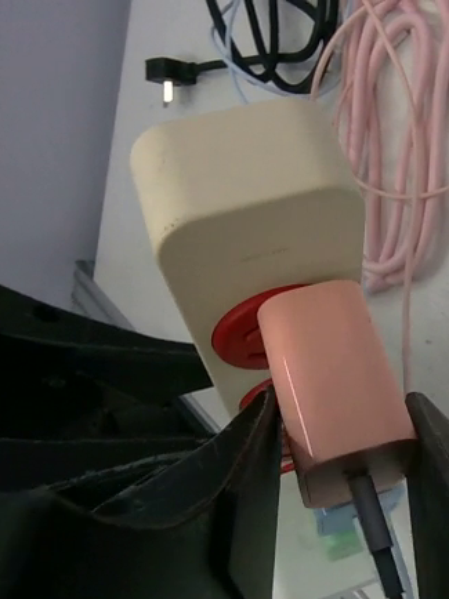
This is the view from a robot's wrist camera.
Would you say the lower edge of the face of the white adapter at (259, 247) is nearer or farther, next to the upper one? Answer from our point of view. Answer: Farther
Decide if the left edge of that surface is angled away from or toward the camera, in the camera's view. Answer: Toward
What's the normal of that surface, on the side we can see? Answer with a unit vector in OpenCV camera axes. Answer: (0.10, 0.82, -0.56)
